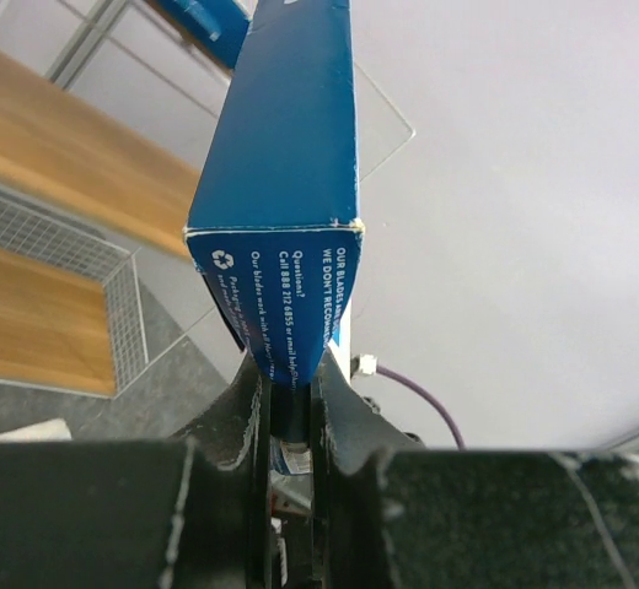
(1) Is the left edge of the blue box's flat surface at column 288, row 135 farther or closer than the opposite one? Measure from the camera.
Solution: farther
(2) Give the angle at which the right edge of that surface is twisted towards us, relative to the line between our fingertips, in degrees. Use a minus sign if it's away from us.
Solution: 9
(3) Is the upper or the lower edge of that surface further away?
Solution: upper
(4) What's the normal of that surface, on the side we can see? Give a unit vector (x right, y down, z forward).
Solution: [-0.13, -0.64, -0.76]
